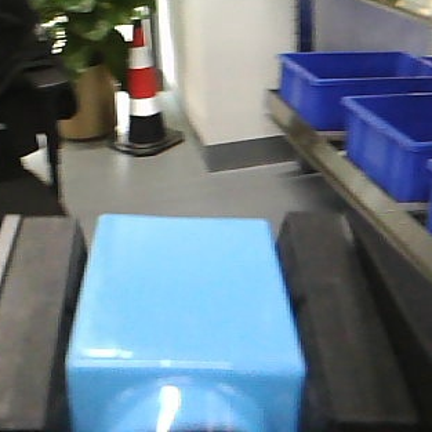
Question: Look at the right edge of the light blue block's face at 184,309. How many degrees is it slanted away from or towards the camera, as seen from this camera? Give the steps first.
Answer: Normal (right, down, forward): [0.07, -0.84, -0.53]
Result: 5 degrees away from the camera

